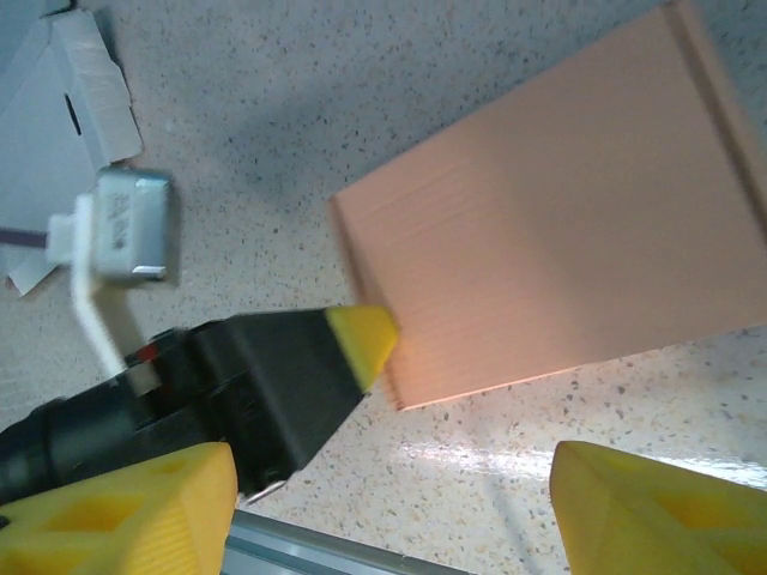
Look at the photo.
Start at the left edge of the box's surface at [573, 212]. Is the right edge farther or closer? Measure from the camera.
closer
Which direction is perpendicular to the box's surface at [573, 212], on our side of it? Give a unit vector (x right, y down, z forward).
[-0.55, 0.07, -0.83]
